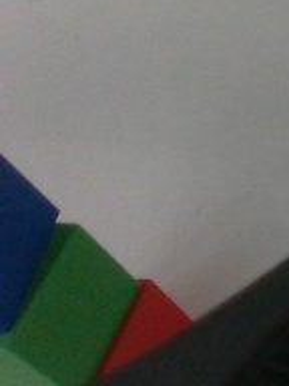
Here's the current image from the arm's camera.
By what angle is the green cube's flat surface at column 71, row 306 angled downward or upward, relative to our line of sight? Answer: Up by 2°.
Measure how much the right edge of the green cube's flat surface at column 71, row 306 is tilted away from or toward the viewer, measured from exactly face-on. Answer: Away by 54°.
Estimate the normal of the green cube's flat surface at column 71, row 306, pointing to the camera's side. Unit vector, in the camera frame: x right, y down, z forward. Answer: (0.84, -0.06, -0.53)
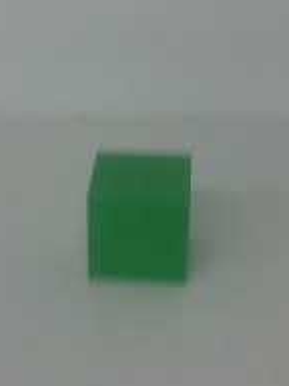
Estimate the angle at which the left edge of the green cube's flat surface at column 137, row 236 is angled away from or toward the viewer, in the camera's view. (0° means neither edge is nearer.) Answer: Away by 1°.
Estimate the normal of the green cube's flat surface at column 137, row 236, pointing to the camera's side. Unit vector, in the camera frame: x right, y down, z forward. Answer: (0.00, 0.52, -0.86)
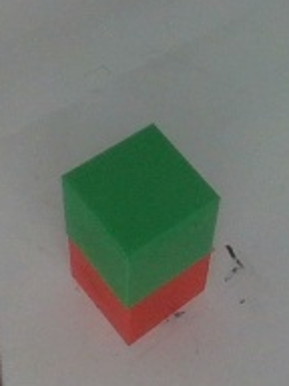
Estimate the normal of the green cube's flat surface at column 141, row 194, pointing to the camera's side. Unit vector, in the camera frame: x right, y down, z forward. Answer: (0.01, -0.47, -0.88)
